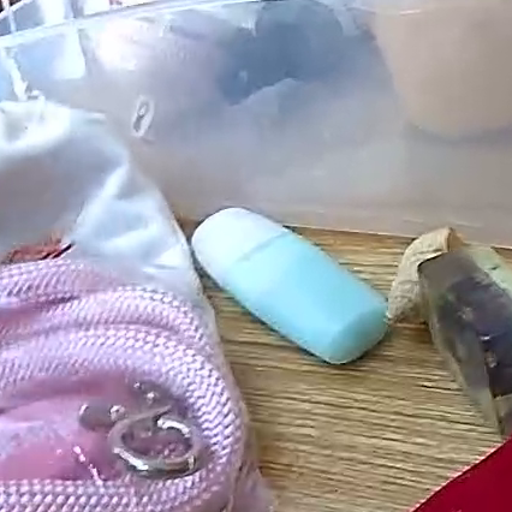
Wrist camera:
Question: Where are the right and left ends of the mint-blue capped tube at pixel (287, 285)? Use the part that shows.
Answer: (377, 347) and (198, 222)

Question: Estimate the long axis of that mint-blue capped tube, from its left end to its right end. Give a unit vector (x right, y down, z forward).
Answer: (0.55, 0.37, -0.75)

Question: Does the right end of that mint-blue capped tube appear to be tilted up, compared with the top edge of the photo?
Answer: nope

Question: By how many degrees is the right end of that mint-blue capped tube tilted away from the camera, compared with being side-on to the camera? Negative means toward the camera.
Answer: -46

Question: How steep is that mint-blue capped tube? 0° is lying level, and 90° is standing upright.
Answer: 3 degrees

